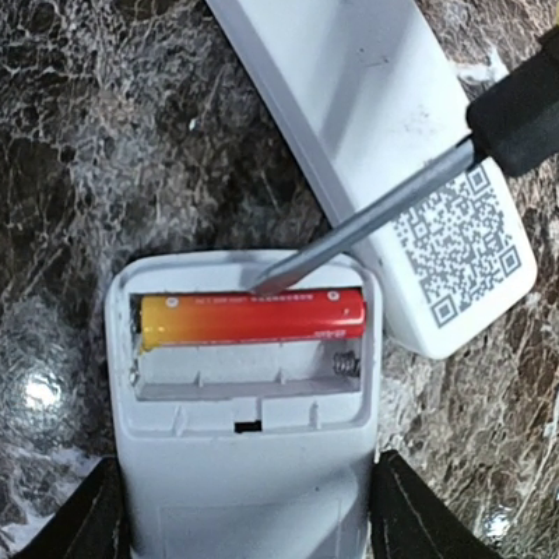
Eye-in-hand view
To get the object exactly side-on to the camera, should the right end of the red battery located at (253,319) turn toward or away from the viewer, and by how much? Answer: turn it 5° toward the viewer
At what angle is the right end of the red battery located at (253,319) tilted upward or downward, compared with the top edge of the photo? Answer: 2° upward
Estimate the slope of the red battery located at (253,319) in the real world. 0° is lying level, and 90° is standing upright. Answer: 5°
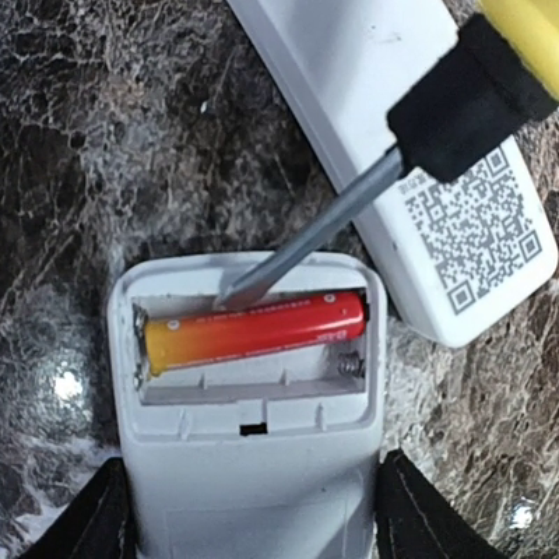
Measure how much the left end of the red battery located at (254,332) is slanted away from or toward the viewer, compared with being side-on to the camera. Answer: 4° toward the viewer
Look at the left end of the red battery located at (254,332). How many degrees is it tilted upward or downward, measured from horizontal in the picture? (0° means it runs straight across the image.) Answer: 11° downward
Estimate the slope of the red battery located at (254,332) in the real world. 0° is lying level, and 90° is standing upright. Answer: 1°
